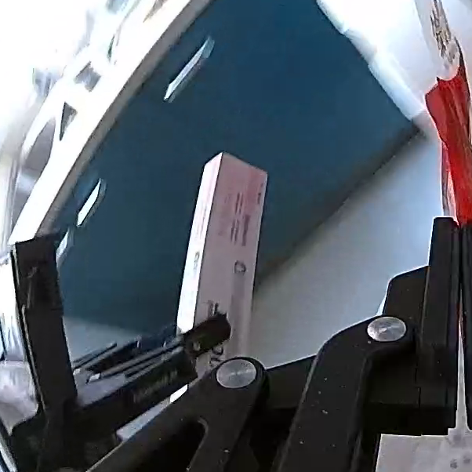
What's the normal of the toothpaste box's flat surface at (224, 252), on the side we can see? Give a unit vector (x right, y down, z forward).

x=0.39, y=0.07, z=-0.92

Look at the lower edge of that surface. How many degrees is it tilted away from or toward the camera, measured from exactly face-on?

6 degrees away.

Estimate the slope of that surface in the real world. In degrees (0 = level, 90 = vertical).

75 degrees.

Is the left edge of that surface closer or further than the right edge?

Closer.

